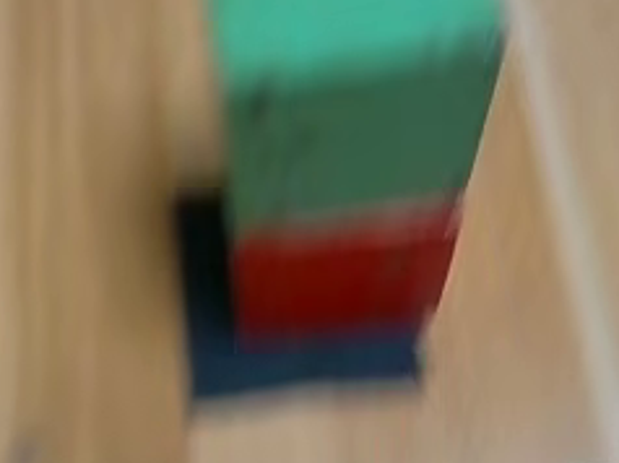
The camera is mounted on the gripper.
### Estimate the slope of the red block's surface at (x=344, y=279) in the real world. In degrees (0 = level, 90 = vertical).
88°

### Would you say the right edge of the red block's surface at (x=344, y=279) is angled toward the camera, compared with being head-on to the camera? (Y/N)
N

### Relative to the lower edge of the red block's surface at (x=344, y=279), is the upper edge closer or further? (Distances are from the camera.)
closer

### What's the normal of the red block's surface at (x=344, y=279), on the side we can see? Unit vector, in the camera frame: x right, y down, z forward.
[0.09, 0.83, -0.55]

